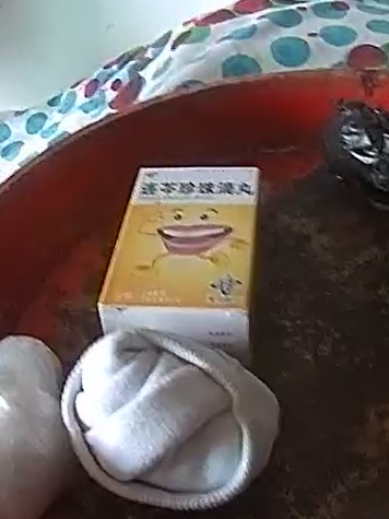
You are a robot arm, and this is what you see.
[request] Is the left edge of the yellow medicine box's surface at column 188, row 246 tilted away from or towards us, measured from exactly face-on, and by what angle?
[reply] 8° away from us
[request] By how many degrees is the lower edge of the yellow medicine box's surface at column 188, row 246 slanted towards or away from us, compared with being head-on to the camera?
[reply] 50° towards us
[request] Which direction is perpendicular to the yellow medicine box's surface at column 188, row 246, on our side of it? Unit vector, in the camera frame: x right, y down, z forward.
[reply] (-0.08, -0.75, -0.65)
